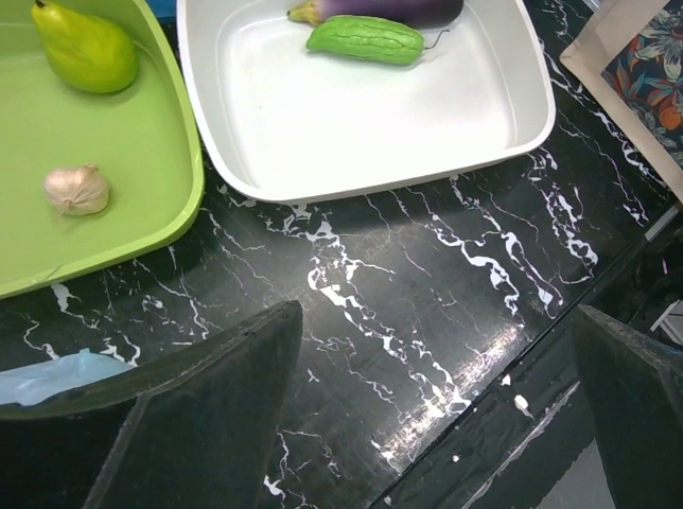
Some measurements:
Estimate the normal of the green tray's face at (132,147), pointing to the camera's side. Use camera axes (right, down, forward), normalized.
[-0.01, -0.24, -0.97]
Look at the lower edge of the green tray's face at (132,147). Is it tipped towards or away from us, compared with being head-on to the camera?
towards us
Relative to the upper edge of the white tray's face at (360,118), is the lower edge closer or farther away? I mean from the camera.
closer
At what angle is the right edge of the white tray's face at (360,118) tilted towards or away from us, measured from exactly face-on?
3° away from us
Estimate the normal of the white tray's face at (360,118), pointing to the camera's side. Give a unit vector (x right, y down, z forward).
[0.00, -0.23, -0.97]
